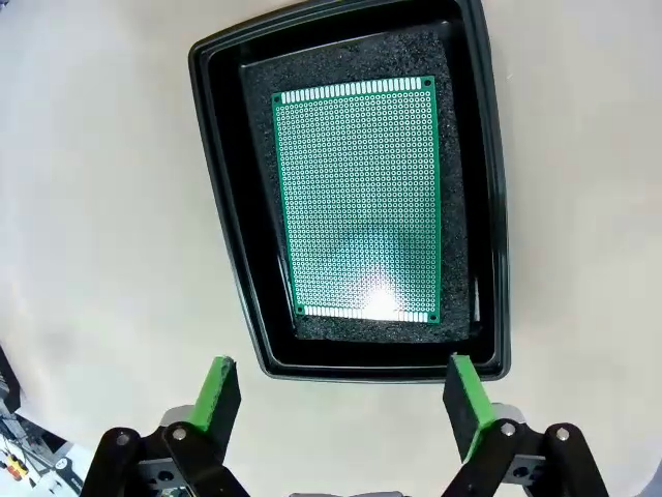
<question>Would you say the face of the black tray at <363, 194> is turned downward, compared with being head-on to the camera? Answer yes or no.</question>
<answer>Yes</answer>
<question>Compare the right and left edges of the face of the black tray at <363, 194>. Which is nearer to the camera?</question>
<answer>Right</answer>
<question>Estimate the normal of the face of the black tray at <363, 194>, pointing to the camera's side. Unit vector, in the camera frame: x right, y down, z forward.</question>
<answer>(-0.29, 0.31, -0.91)</answer>
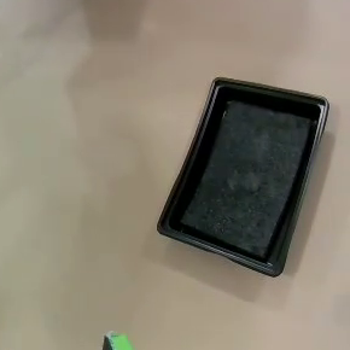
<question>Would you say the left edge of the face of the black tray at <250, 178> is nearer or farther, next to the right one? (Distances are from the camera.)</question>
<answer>Farther</answer>
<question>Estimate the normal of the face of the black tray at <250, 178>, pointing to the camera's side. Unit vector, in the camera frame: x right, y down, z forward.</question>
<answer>(-0.32, -0.43, -0.85)</answer>
